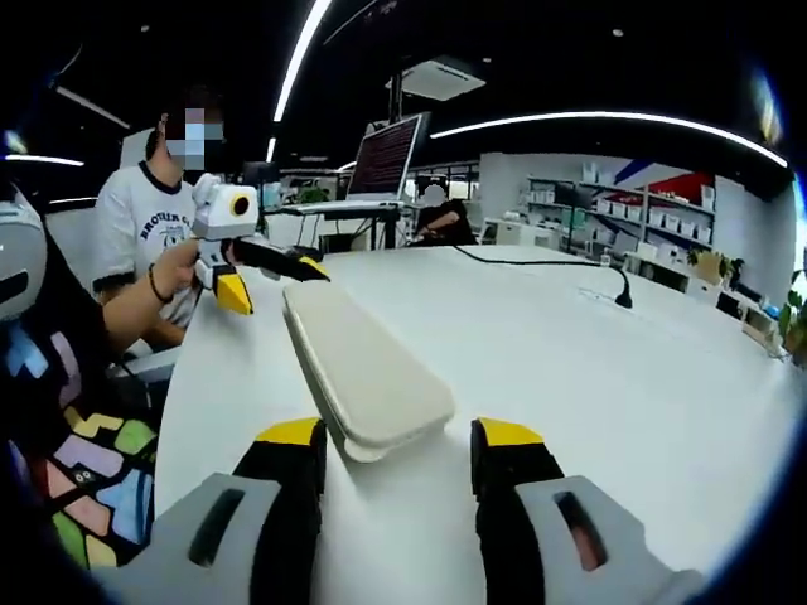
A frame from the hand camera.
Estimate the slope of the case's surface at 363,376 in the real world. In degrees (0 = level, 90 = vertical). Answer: 3 deg
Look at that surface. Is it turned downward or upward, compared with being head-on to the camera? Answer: up
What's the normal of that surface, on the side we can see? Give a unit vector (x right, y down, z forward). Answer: [0.00, -0.93, -0.36]
